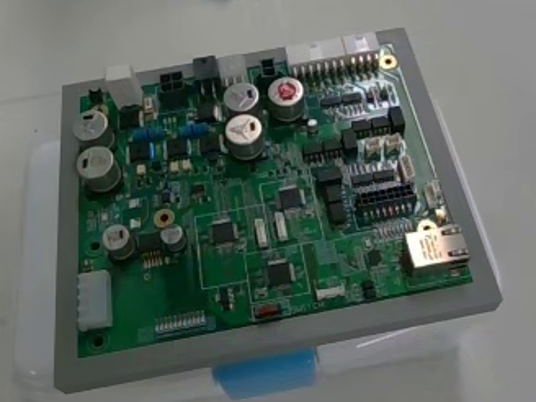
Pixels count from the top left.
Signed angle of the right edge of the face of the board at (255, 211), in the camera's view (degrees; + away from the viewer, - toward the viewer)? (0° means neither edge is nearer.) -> -8
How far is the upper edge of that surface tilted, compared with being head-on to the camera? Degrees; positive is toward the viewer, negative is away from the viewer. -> -25
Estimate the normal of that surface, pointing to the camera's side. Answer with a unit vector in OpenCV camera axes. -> (-0.10, -0.44, -0.89)
